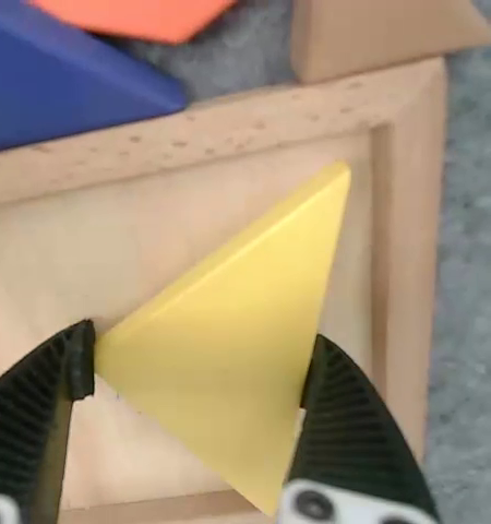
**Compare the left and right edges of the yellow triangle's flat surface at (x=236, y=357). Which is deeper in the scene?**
the right edge

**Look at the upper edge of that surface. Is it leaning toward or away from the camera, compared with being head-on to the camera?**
toward the camera

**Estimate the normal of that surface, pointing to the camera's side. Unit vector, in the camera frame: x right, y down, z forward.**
(0.16, 0.41, -0.90)

